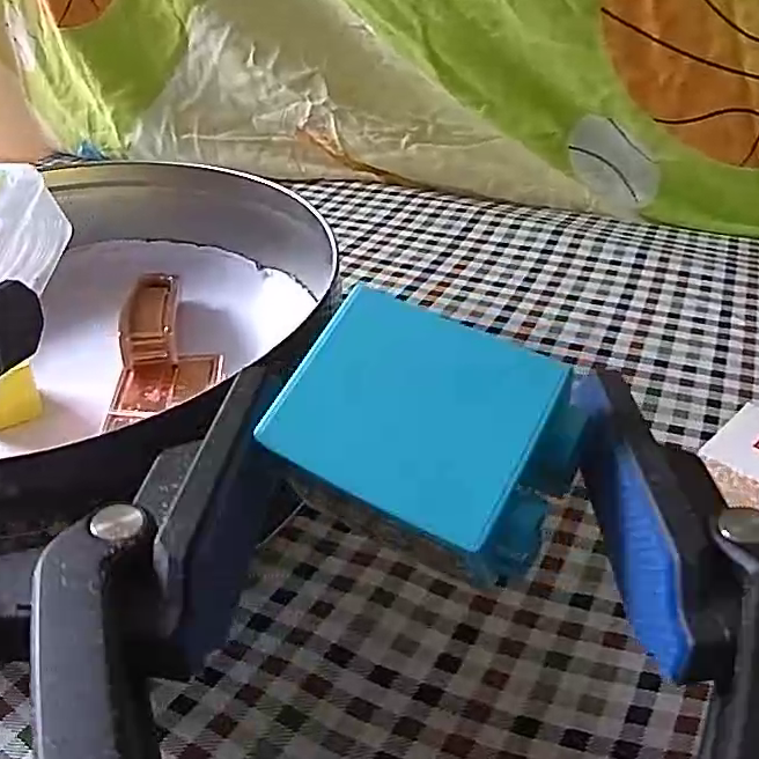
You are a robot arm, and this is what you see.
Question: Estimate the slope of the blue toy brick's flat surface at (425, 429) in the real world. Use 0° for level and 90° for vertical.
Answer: 29°.

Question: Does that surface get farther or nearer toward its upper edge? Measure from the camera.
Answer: Farther.

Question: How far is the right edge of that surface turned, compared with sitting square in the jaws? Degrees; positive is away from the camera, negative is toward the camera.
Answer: -6

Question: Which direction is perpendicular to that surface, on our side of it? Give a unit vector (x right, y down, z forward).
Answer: x=-0.15, y=-0.45, z=-0.88

